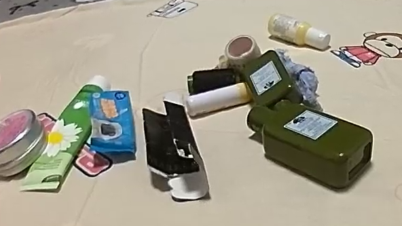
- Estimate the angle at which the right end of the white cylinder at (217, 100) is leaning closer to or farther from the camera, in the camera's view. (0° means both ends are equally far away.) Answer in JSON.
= {"direction": "farther", "degrees": 12}
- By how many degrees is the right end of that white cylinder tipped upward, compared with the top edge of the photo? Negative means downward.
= 16
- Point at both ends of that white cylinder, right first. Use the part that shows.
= (249, 91) and (186, 109)
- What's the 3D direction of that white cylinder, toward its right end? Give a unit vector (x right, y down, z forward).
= (0.95, -0.28, 0.16)
